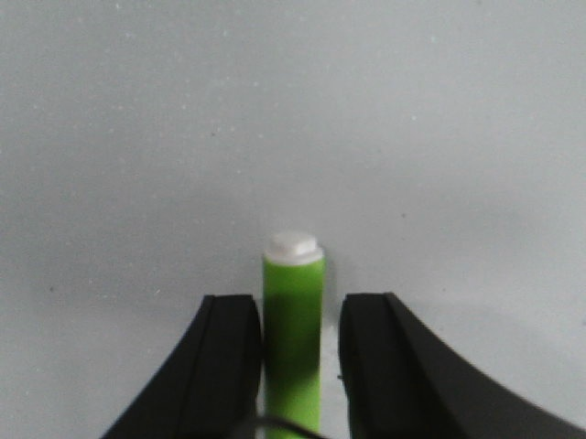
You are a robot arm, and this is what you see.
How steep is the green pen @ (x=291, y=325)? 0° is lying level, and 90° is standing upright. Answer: 1 degree
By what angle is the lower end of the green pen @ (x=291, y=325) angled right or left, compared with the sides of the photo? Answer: Left by 2 degrees
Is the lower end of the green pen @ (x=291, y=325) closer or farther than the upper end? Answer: Farther
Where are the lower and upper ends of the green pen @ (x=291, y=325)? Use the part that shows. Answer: (x=287, y=430) and (x=295, y=231)
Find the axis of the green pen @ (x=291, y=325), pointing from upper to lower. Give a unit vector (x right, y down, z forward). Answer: x=-0.04, y=0.98, z=0.21
